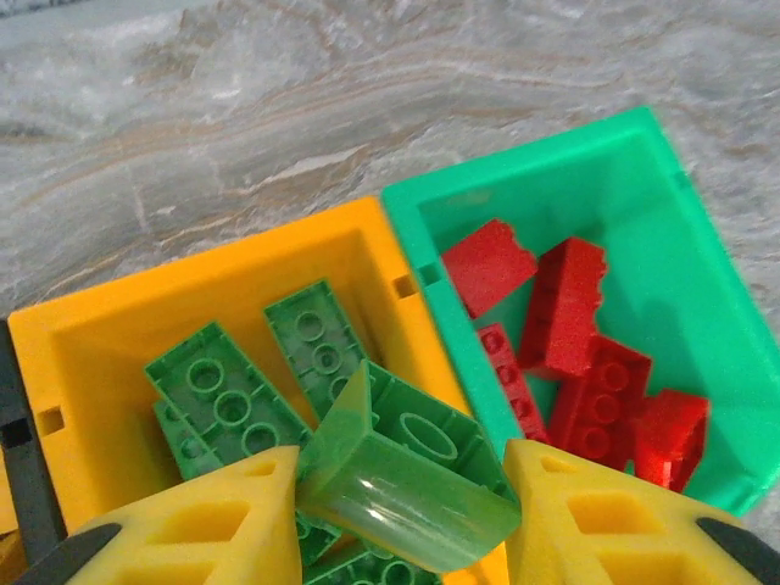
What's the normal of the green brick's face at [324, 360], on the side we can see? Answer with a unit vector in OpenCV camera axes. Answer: [0.08, -0.20, -0.98]
